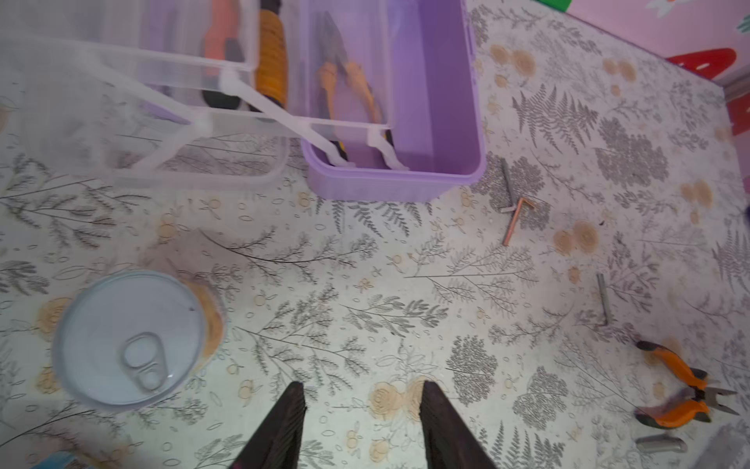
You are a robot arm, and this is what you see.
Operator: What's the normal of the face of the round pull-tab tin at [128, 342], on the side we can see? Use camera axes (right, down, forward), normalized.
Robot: (0.29, -0.20, -0.94)
